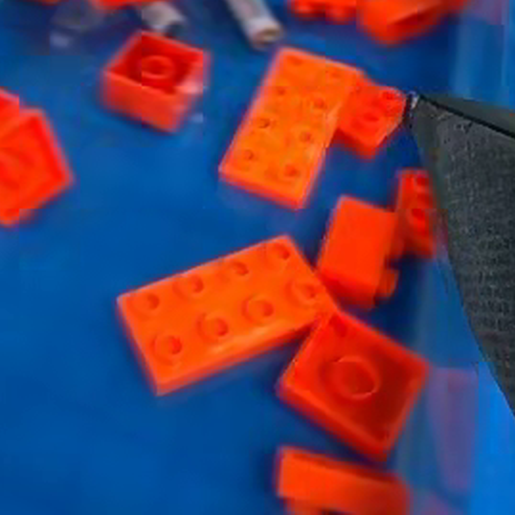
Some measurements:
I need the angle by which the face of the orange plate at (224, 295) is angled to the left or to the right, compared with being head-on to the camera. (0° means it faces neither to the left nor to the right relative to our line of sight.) right by 4 degrees
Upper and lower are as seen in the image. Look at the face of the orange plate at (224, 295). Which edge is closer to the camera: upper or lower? lower
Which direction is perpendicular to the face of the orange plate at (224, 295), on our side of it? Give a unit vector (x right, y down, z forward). (0.09, -0.55, -0.83)
